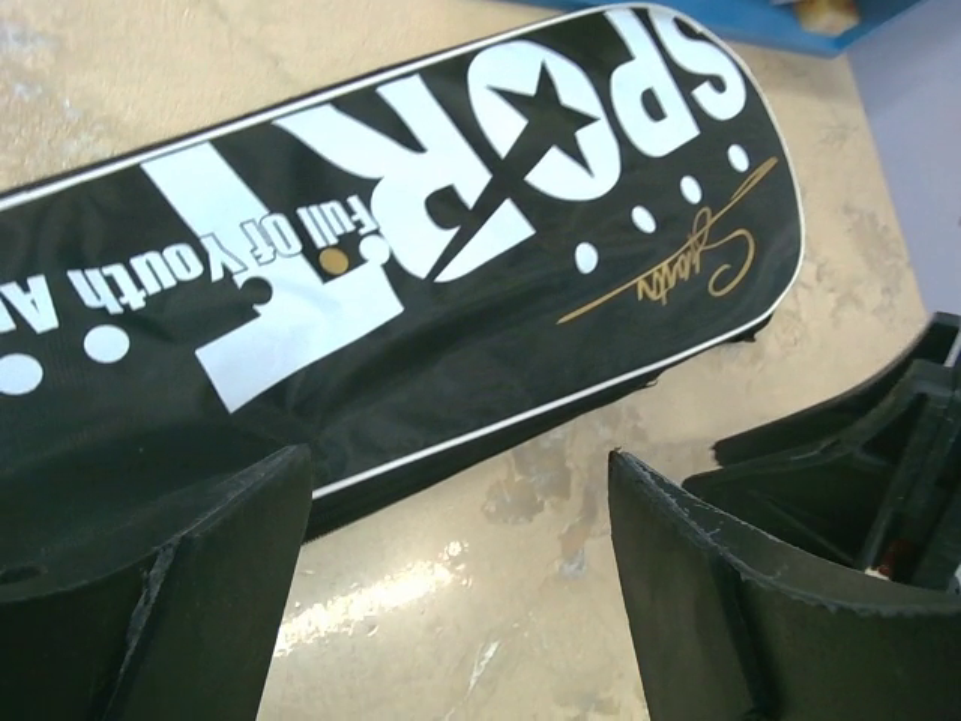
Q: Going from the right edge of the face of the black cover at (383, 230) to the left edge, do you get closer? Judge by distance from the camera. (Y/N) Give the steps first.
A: Normal (right, down, forward): (0.49, -0.25, -0.84)
Result: Y
